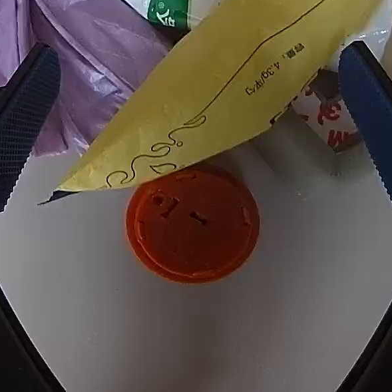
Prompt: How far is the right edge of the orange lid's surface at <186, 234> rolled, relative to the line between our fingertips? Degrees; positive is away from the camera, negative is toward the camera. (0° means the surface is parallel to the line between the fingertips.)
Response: 1

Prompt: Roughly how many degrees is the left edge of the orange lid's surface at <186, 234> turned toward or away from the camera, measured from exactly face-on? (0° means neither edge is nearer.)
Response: 0 degrees

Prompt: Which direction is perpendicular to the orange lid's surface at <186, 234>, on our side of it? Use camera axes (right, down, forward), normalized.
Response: [0.02, -0.04, -1.00]

